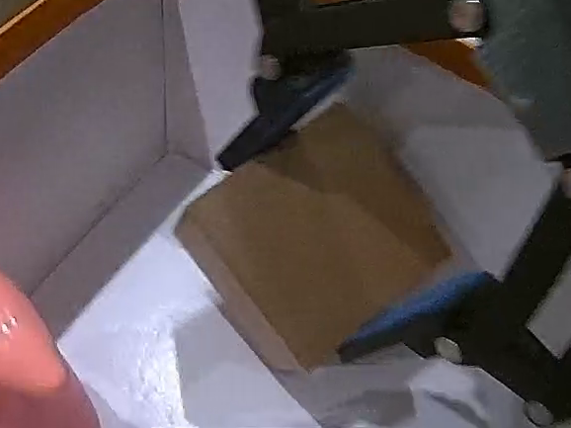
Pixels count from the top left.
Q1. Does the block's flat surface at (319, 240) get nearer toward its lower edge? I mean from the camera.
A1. yep

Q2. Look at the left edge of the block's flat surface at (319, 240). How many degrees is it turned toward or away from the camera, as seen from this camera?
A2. 14 deg toward the camera

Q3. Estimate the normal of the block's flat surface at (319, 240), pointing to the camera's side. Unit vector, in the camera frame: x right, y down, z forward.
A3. [0.19, -0.23, -0.95]

